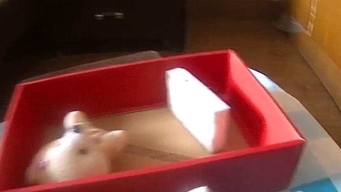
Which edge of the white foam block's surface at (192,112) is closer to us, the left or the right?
Right
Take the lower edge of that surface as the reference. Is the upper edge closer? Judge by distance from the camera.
Yes
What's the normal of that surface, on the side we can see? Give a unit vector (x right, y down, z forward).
x=-0.87, y=0.25, z=-0.43
